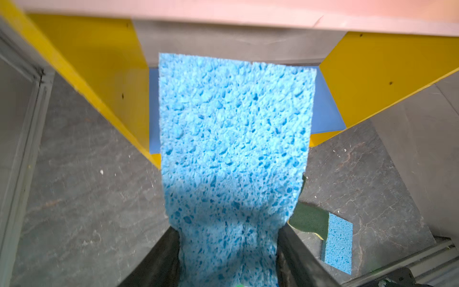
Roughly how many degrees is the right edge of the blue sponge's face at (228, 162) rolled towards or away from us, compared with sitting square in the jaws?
2° away from us
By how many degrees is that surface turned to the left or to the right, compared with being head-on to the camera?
2° to the right
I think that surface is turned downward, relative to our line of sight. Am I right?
Yes
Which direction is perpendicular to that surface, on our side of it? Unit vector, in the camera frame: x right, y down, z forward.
x=0.04, y=0.17, z=-0.98
